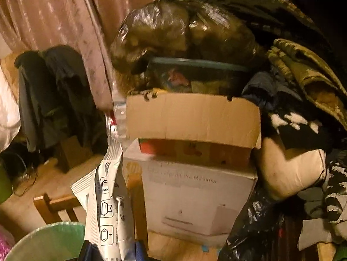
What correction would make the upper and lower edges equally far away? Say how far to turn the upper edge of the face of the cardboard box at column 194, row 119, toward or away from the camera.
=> turn it 10° toward the camera
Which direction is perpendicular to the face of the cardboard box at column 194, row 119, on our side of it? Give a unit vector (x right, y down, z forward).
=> x=-0.18, y=-0.10, z=-0.98
